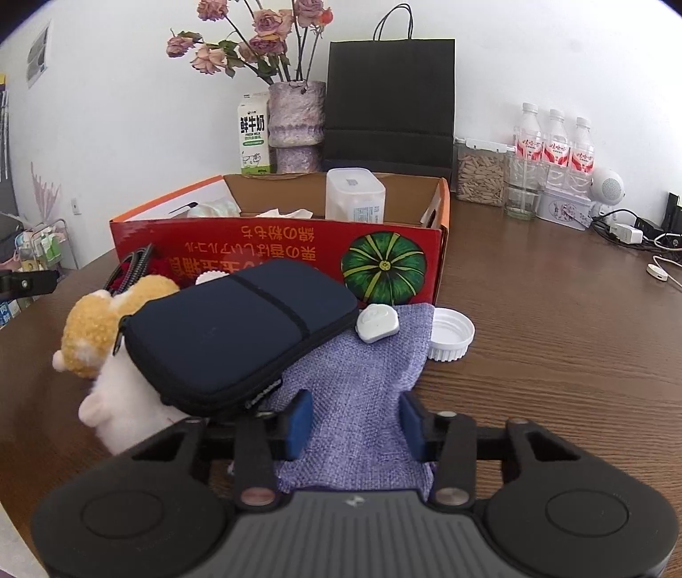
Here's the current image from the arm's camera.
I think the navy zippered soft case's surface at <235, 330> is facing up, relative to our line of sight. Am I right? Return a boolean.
true
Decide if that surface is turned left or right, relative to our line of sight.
right
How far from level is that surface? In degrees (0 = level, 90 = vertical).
19 degrees
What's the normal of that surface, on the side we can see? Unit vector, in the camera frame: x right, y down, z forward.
x=0.30, y=-0.82, z=-0.48
